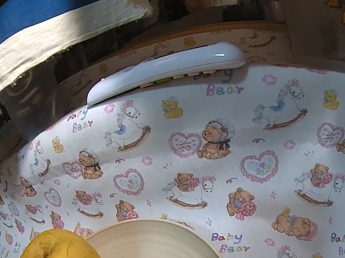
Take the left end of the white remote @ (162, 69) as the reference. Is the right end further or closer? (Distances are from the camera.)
Closer.
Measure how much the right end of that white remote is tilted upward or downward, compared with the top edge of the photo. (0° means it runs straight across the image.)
14 degrees up.
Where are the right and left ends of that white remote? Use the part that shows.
(245, 56) and (84, 97)
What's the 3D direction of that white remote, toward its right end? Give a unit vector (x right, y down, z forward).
[0.91, -0.11, -0.39]
